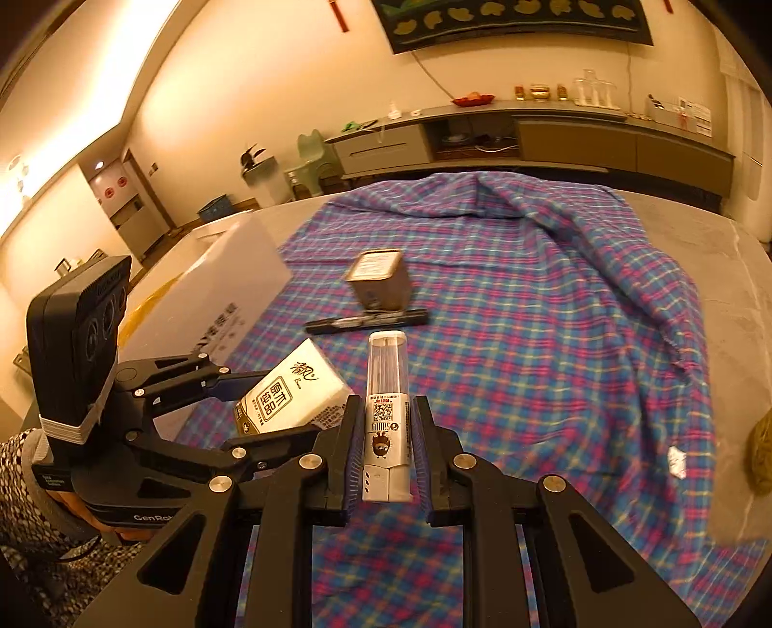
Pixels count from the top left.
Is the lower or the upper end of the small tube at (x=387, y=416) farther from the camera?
upper
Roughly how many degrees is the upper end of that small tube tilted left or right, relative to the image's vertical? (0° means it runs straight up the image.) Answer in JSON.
{"direction": "right", "degrees": 1}
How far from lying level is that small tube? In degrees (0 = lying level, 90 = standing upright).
0°
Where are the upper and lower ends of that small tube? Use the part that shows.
(x=390, y=330) and (x=385, y=501)
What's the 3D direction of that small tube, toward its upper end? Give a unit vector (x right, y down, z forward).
x=0.03, y=-0.70, z=0.71
